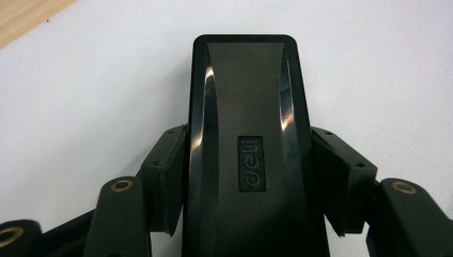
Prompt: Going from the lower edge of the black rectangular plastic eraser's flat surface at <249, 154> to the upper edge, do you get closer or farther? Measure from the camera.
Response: Farther

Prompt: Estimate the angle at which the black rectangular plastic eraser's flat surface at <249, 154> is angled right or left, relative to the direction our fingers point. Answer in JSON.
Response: {"direction": "none", "degrees": 0}

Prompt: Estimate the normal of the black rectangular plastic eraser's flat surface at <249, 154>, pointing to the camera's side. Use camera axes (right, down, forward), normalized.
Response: x=0.00, y=-0.33, z=-0.94

